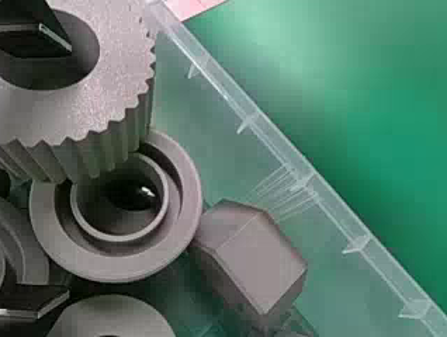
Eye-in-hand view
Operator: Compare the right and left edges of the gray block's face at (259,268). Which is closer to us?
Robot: the left edge
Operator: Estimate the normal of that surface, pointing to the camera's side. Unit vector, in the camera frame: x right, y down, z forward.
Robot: (0.22, -0.35, -0.91)
